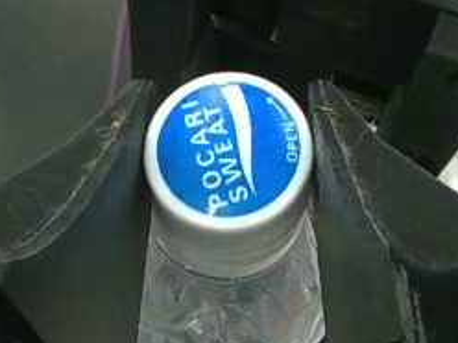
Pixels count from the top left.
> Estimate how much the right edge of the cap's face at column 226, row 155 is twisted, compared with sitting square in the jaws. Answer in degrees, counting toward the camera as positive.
1
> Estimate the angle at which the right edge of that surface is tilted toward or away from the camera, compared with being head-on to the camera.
4° toward
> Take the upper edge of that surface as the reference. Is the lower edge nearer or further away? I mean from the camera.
nearer
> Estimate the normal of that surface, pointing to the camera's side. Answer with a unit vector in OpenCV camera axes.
[-0.06, -0.37, -0.93]
